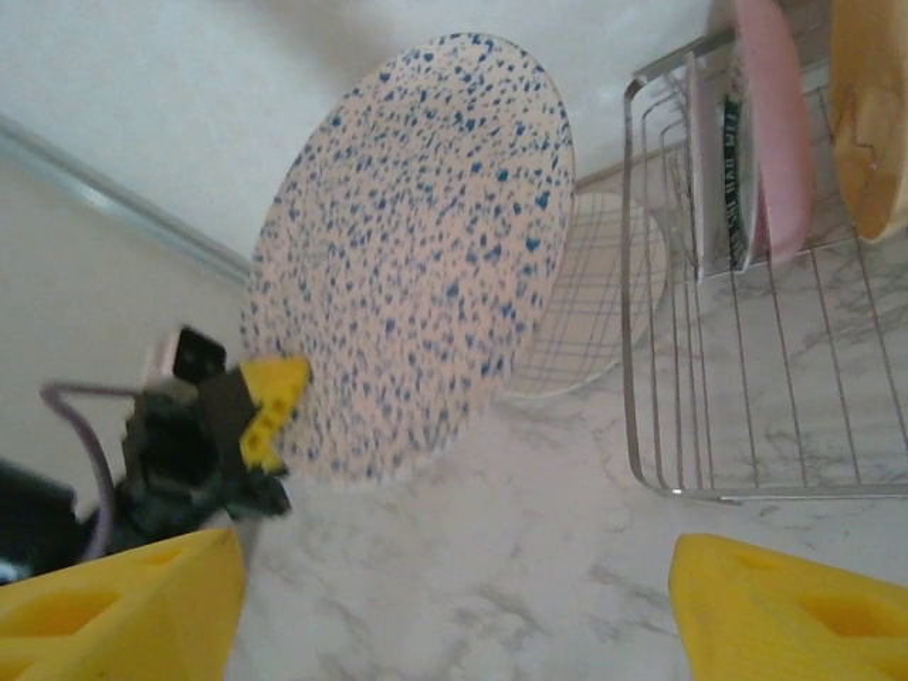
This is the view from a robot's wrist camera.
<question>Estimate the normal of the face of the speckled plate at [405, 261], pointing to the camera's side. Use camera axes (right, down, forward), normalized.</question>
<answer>x=-0.66, y=-0.23, z=-0.72</answer>
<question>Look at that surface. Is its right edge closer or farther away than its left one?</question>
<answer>Closer.</answer>
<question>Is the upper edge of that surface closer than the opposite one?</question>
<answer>No.</answer>
